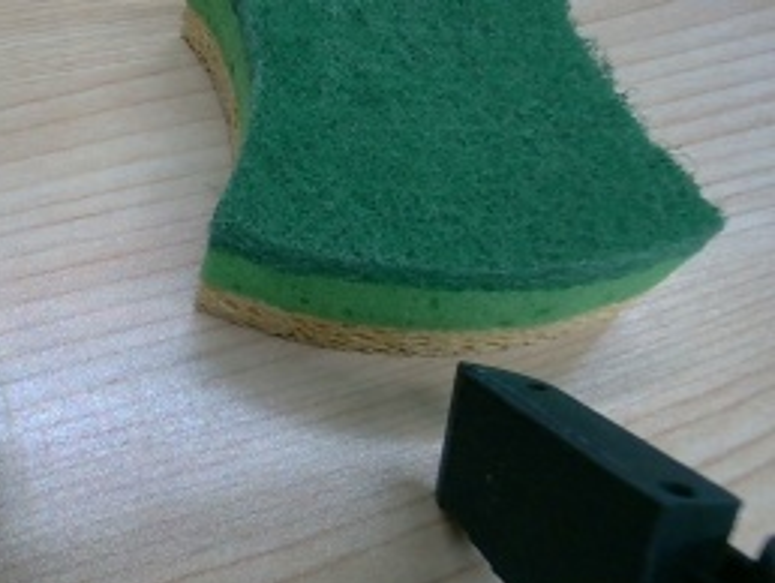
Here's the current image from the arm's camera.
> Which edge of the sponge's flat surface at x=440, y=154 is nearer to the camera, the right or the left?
Left
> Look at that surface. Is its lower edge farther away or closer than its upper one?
Closer
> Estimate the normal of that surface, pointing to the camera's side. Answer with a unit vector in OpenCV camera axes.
x=0.30, y=-0.50, z=-0.81
